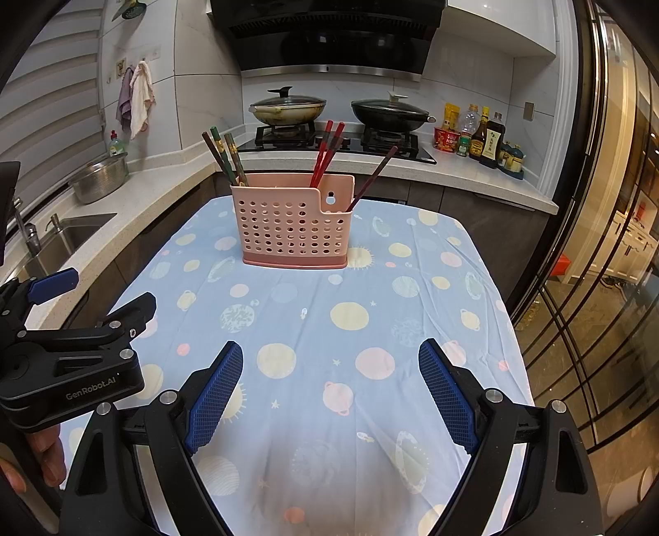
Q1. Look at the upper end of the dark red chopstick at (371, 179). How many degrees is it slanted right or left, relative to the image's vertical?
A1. Right by 37 deg

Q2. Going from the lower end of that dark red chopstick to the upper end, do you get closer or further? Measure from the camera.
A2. Closer

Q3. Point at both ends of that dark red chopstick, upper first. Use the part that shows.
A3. (396, 146) and (346, 212)

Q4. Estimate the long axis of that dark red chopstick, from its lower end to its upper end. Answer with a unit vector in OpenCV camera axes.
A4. [0.54, -0.68, -0.49]

